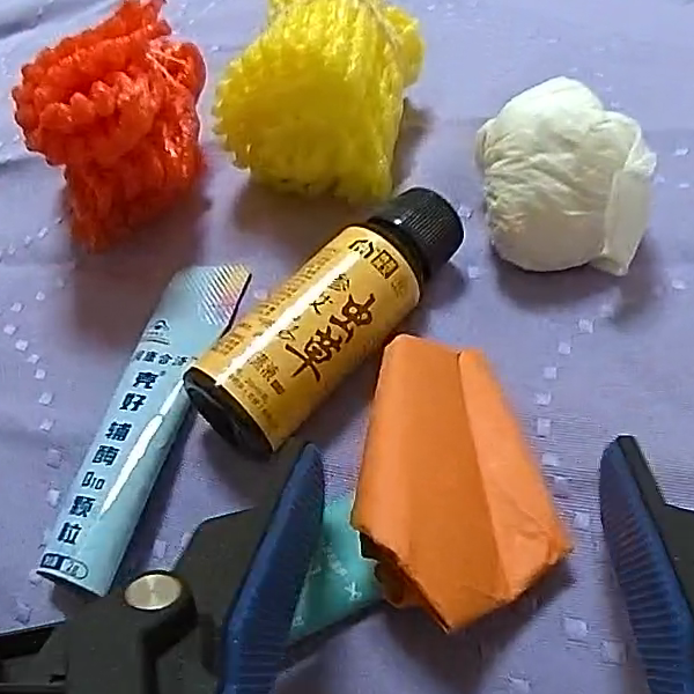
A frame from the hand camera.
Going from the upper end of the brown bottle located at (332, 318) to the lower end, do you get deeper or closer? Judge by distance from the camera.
closer

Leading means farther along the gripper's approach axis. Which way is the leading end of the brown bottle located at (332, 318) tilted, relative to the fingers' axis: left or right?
right

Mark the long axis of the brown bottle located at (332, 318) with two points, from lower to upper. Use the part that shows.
(219, 435) and (448, 202)

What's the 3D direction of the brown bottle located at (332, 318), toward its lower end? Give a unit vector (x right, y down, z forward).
[-0.63, 0.67, -0.39]

